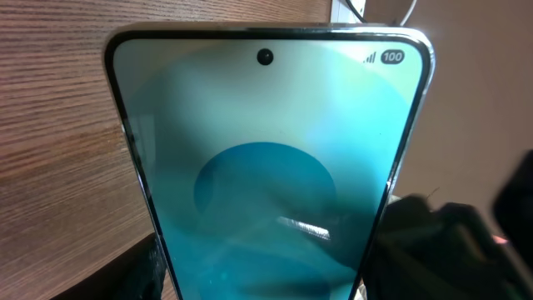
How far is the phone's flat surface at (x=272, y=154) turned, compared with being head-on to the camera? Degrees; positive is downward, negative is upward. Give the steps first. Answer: Normal (right, down, forward): x=-0.03, y=0.43, z=-0.90
Result: 27
